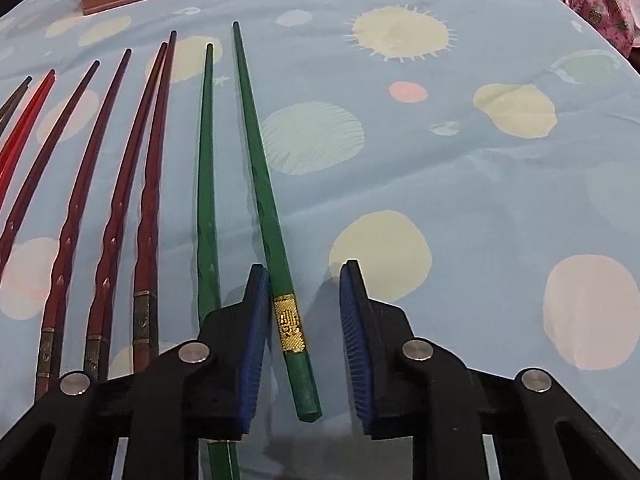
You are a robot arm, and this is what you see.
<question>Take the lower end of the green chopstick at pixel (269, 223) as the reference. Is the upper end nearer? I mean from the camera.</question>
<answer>no</answer>
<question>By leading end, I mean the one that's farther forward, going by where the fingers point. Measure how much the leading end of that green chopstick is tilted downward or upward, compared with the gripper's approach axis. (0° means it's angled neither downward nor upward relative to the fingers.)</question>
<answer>up by 32°</answer>
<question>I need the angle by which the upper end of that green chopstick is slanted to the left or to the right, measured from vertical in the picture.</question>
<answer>left by 11°</answer>
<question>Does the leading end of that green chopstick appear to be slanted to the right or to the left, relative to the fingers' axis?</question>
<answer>left</answer>
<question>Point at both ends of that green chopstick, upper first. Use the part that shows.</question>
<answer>(235, 22) and (311, 421)</answer>
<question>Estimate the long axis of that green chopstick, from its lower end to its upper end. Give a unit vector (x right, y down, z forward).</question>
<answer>(-0.23, -0.81, 0.54)</answer>
